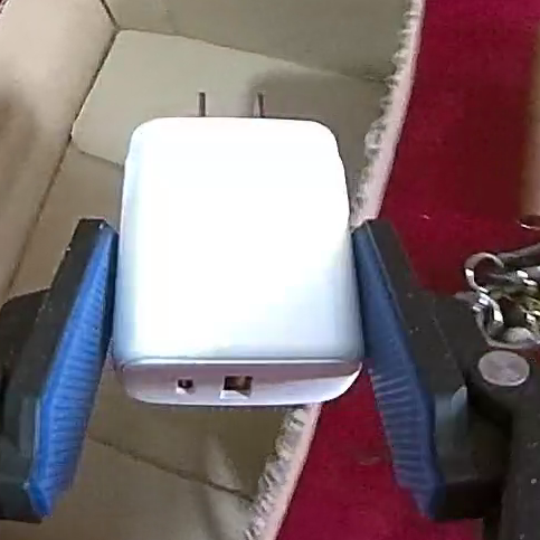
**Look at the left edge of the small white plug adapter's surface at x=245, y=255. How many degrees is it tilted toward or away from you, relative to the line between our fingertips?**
1° away

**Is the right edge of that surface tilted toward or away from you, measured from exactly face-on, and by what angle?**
0°

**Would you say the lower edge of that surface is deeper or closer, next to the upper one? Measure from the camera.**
closer

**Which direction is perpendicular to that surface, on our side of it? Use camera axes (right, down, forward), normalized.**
(0.03, -0.43, -0.90)

